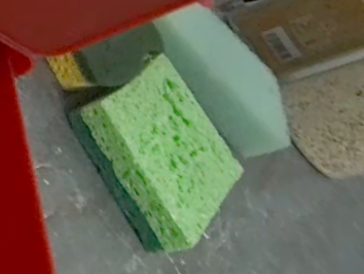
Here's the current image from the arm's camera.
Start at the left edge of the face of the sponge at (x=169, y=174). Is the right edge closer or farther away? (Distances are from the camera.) farther away
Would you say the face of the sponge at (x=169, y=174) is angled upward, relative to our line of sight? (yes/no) yes
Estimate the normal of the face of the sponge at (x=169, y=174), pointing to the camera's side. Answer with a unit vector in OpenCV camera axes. (0.85, -0.38, -0.38)
